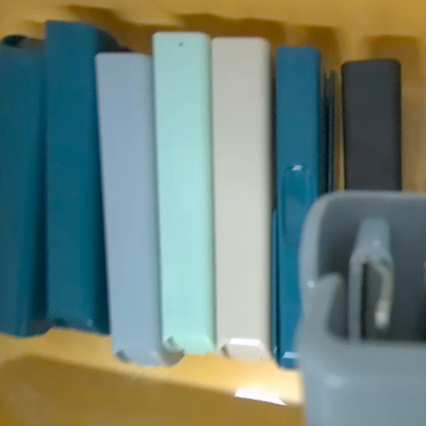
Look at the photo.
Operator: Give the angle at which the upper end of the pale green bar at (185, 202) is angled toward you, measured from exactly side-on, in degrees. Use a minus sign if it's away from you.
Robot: -3
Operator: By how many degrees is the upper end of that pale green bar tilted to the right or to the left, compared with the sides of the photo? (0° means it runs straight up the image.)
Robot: 2 degrees to the left.
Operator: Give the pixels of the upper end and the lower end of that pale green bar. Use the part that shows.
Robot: (180, 29) and (190, 355)
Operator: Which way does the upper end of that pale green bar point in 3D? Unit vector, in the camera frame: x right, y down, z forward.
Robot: (0.02, -1.00, 0.03)
